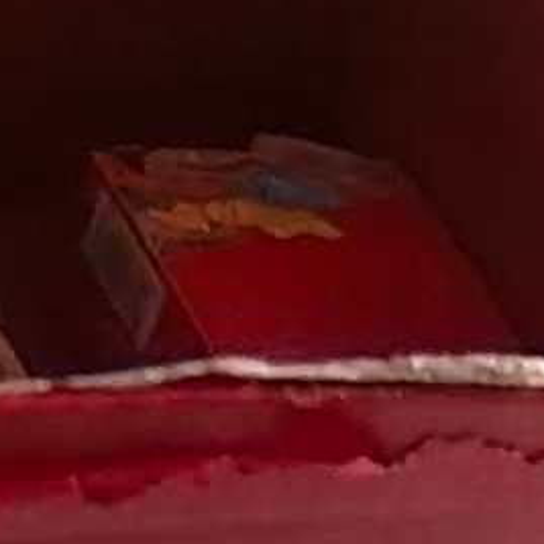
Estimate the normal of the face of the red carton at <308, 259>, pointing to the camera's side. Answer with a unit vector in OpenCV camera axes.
x=0.29, y=-0.78, z=-0.56
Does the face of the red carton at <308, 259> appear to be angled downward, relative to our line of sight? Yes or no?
no
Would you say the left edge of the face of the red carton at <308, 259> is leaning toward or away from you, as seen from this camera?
toward
